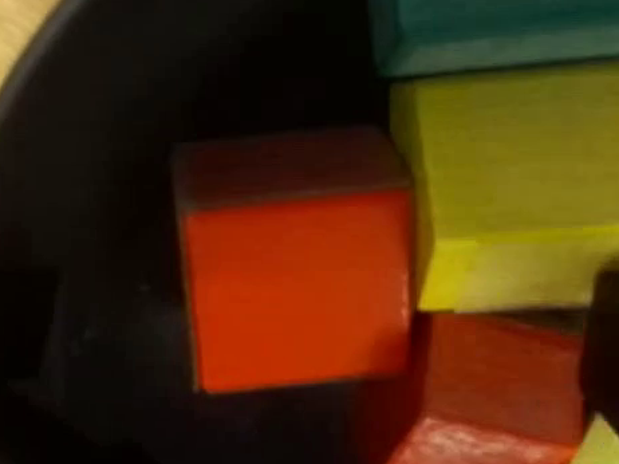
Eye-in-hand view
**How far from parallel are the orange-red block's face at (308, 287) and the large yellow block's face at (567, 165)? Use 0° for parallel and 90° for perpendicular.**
36 degrees.

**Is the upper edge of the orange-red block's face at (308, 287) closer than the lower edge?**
Yes.

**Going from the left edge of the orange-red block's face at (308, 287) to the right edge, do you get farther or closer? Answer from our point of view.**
Farther.

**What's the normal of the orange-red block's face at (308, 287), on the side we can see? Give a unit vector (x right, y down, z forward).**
[0.21, 0.47, -0.85]

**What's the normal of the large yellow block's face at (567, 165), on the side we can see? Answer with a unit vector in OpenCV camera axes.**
[0.06, -0.11, -0.99]

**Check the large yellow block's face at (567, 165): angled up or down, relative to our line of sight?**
Up.

